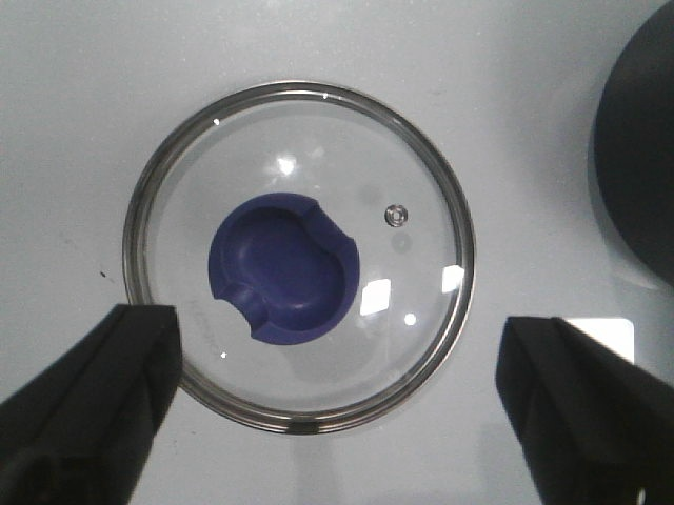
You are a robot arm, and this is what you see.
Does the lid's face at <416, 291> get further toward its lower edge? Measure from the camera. Yes
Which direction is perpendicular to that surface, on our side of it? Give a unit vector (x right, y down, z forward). [-0.06, 0.09, -0.99]
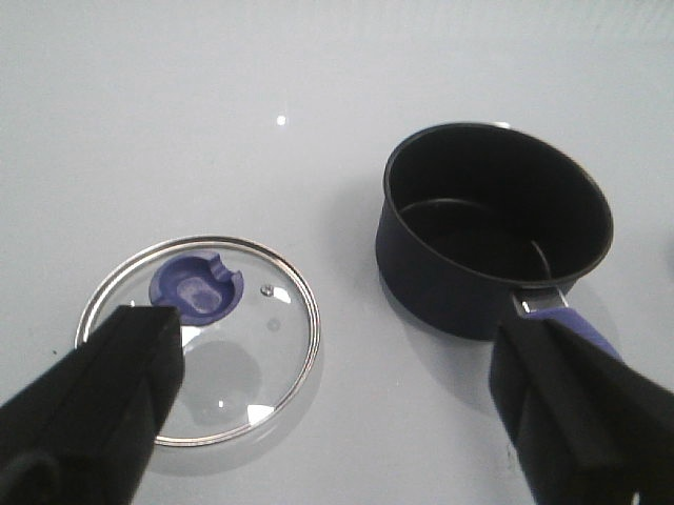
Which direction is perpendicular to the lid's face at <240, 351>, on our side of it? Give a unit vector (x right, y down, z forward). [0.09, -0.63, -0.77]
